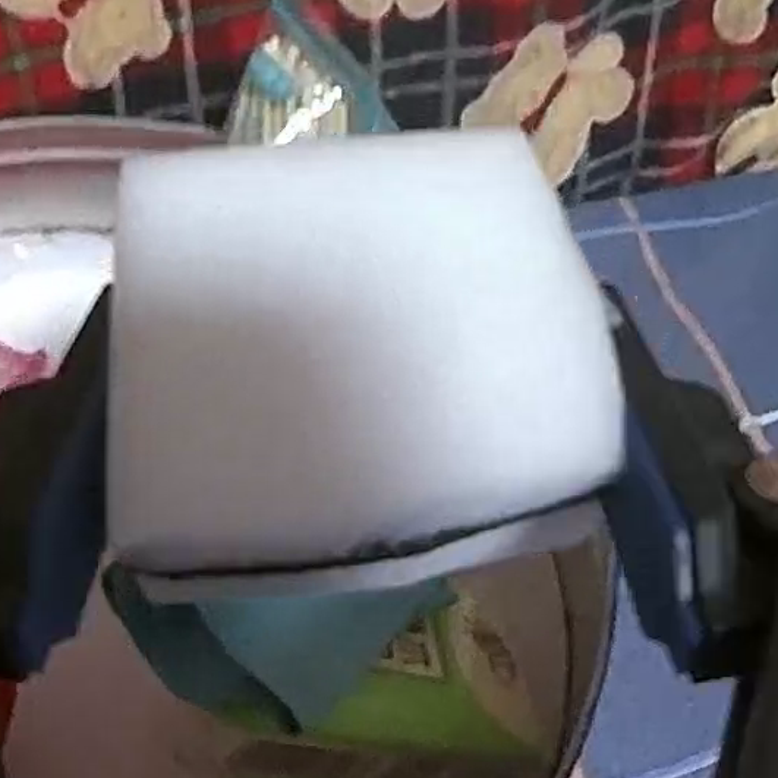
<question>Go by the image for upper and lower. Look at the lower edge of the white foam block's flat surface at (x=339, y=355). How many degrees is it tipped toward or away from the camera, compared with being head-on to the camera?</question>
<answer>29 degrees toward.</answer>
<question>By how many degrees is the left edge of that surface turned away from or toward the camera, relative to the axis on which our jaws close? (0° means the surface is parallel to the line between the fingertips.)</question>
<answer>0 degrees.</answer>
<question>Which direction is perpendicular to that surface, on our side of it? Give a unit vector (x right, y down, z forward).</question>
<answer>[0.04, -0.46, -0.89]</answer>
